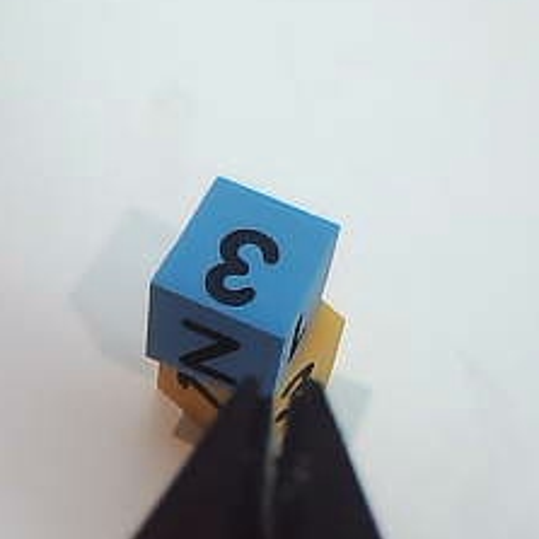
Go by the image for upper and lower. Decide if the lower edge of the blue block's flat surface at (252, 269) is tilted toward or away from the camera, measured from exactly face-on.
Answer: toward the camera
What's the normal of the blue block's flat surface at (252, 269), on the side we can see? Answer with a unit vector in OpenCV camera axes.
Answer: x=0.09, y=-0.56, z=-0.82
